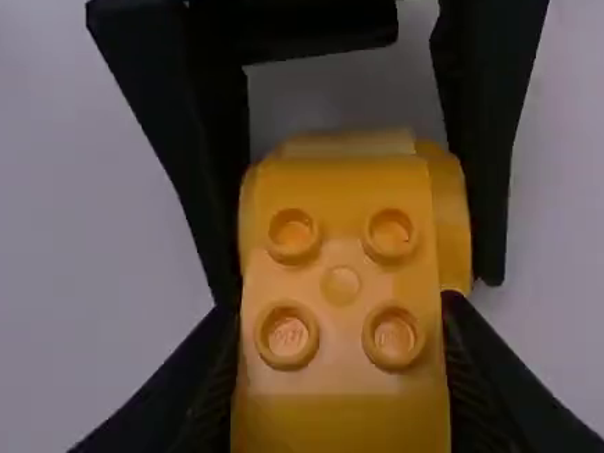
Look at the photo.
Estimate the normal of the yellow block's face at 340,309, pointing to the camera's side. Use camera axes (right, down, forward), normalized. (-0.10, -0.32, -0.94)
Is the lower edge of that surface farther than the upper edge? No.
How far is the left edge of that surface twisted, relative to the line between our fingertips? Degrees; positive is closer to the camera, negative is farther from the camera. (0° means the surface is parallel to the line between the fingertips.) -1
